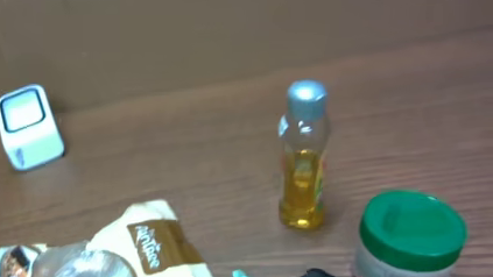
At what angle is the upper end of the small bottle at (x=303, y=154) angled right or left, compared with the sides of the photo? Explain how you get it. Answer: Ends: upper (x=306, y=80); lower (x=299, y=228)
Result: 3° right.
